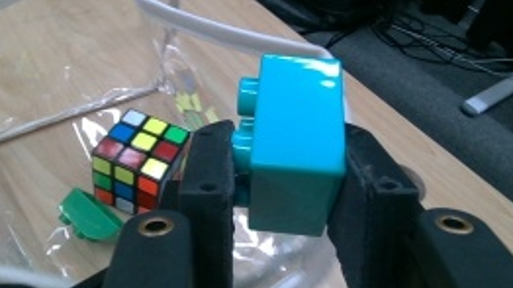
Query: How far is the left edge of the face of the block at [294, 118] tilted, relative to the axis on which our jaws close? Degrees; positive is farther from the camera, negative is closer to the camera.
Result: 3
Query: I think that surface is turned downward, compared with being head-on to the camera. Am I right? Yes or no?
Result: no
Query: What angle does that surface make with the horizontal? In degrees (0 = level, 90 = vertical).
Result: 14 degrees
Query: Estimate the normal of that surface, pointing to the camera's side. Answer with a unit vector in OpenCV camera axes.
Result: [-0.02, -0.61, -0.79]
